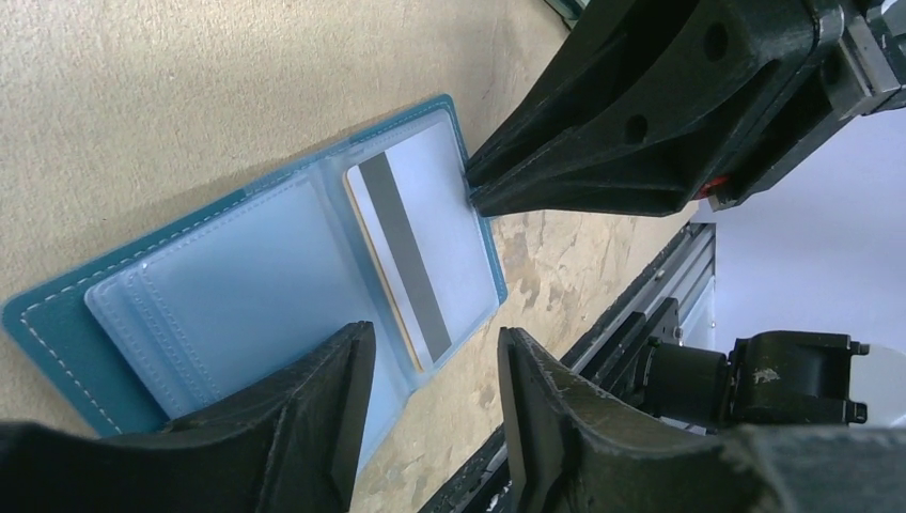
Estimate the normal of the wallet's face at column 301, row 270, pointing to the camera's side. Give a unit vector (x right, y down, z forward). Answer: x=0.76, y=0.08, z=-0.65
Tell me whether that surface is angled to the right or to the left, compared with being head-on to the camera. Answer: to the right
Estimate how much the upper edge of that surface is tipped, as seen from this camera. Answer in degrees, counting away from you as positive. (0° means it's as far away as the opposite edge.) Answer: -7
